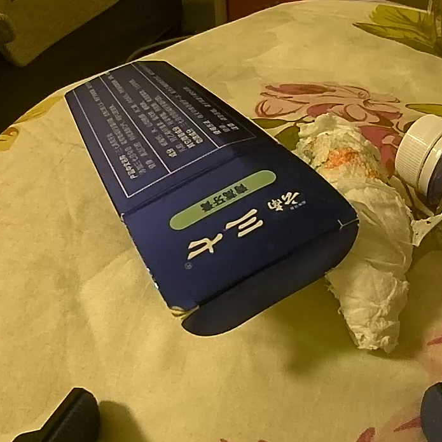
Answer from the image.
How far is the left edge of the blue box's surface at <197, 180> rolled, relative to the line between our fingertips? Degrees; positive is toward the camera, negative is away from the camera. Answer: -7
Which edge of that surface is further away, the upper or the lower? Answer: upper
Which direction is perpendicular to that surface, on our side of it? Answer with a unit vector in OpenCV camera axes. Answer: [-0.18, -0.65, -0.74]
